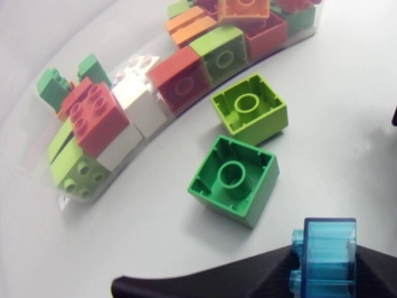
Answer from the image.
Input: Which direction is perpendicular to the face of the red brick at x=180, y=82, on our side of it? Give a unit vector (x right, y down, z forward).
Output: x=0.50, y=0.61, z=-0.62
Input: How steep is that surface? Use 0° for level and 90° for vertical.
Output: 89 degrees
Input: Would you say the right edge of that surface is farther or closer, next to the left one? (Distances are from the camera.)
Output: farther
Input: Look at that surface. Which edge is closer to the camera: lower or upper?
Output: upper
